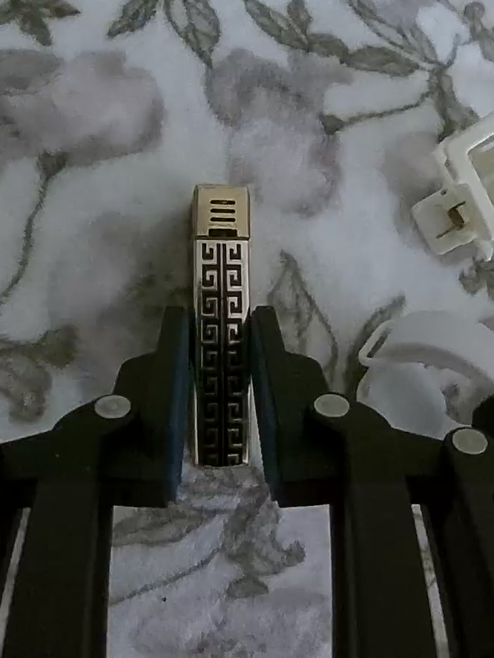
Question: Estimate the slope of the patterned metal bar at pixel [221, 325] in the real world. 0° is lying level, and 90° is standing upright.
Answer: 2°

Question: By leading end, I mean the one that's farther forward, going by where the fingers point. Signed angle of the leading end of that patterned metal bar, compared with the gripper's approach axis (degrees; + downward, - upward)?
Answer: -59

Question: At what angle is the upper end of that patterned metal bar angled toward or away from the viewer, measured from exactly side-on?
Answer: 1° away from the viewer

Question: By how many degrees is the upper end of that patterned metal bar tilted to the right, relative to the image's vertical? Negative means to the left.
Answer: -1

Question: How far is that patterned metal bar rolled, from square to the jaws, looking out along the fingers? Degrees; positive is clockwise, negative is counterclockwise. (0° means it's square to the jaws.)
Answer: -1

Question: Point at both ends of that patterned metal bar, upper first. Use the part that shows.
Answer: [220, 184] and [223, 465]

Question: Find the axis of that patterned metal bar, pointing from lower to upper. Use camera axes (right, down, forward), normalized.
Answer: [-0.02, -1.00, 0.00]

